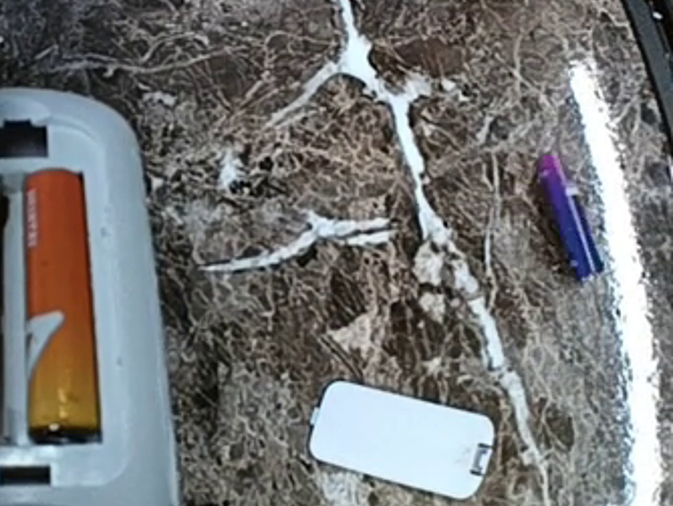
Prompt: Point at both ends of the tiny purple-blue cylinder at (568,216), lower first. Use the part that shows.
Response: (590,276) and (543,157)

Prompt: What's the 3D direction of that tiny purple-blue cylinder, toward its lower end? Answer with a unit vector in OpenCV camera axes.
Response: [0.31, 0.92, -0.23]

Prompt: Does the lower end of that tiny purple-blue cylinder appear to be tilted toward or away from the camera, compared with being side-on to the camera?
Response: Toward.

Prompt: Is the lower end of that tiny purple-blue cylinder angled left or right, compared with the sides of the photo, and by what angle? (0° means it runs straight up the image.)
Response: Right by 21°.

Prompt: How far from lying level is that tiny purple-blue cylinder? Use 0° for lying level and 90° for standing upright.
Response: 2°.

